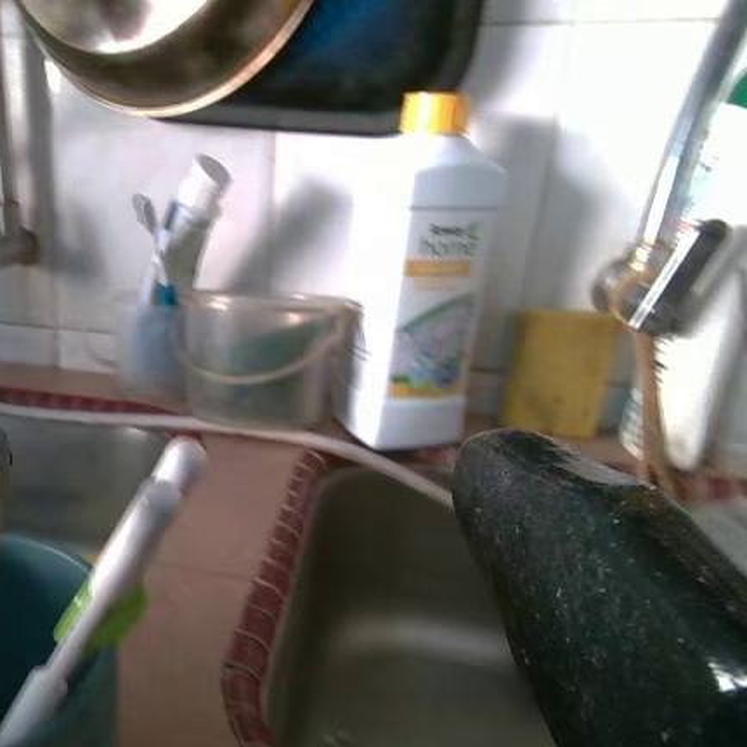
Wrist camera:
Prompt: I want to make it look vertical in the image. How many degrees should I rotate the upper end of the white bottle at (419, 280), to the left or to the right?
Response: Turn it left by 6 degrees.

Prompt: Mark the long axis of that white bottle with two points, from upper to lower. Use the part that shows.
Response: (437, 93) and (402, 451)

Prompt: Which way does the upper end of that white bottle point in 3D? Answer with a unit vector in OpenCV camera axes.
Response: x=0.08, y=-0.97, z=-0.23

